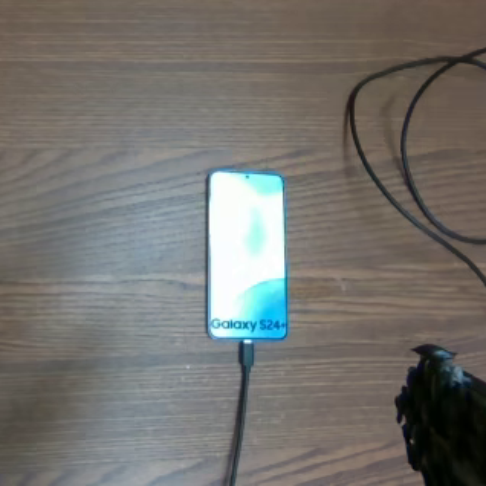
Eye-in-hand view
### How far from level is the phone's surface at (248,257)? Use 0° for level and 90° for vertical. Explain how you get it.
Normal (right, down, forward): x=0.31, y=-0.10, z=-0.94
Up: x=0.33, y=-0.11, z=-0.94
Result: 1 deg

